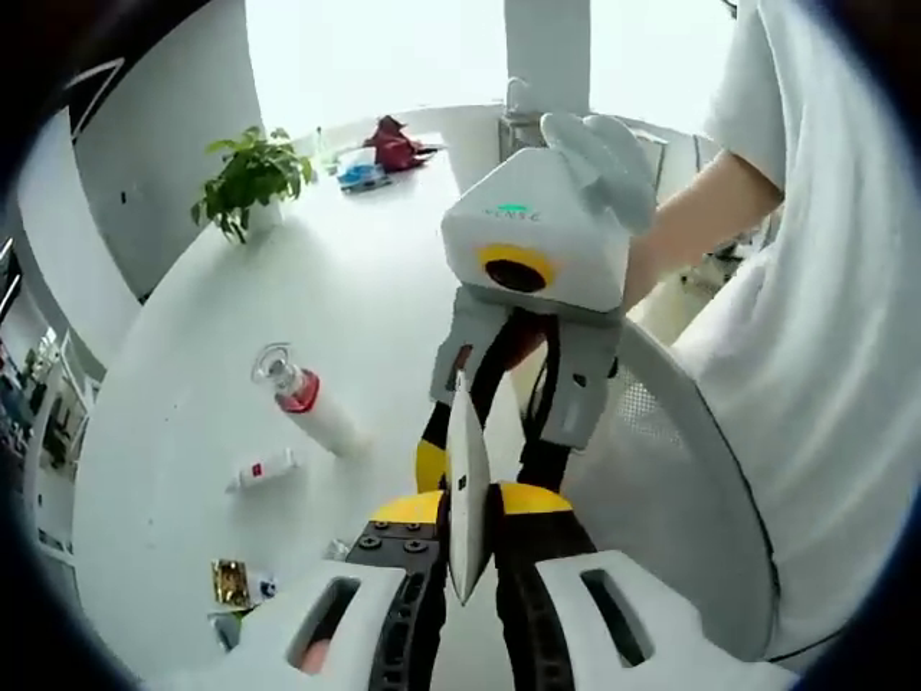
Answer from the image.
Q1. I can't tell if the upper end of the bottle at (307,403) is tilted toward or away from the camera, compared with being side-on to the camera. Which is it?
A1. Toward.

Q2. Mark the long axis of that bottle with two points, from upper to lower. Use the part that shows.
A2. (260,352) and (358,450)

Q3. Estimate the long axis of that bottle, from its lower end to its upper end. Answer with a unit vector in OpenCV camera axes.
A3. [-0.19, -0.66, -0.73]

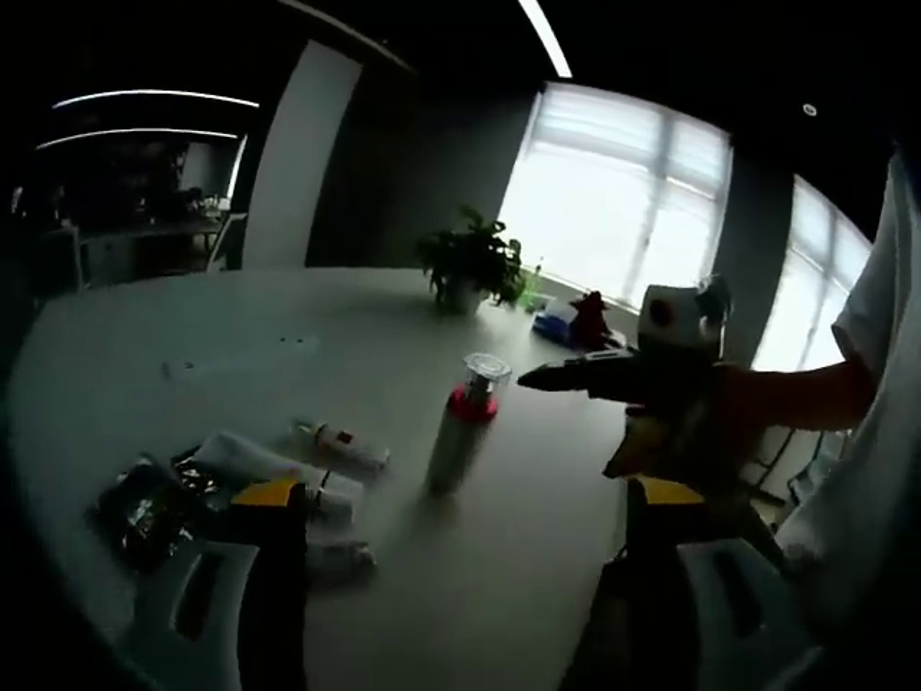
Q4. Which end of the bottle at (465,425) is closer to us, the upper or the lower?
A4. Upper.

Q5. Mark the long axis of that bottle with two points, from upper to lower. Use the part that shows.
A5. (491,355) and (437,495)

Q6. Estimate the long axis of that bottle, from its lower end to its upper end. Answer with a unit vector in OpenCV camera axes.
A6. [0.31, -0.91, -0.27]

